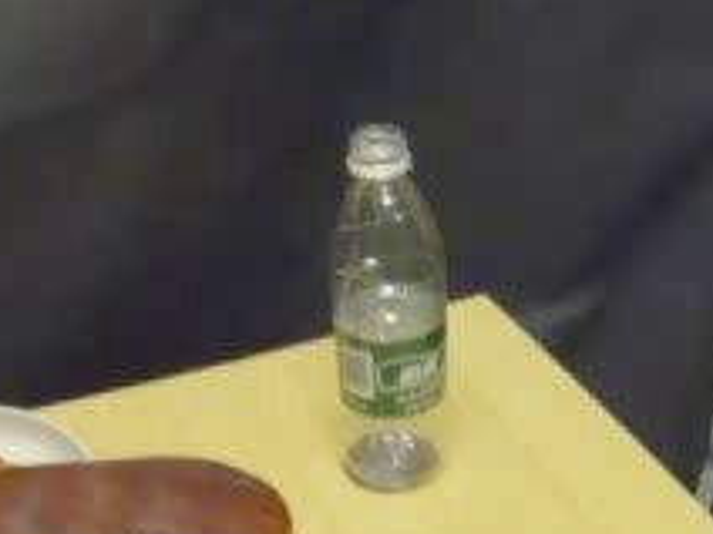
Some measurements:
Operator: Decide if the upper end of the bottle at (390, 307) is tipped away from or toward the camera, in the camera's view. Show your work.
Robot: Ends: upper (380, 125); lower (389, 488)
Axis, lower to upper (right, down, forward): [-0.04, -0.95, -0.32]
Result: Toward
